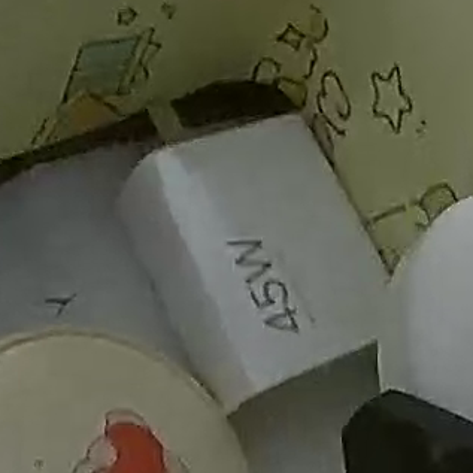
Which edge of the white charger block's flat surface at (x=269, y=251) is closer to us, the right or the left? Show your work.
Normal (right, down, forward): [0.35, -0.42, -0.83]
Result: Left

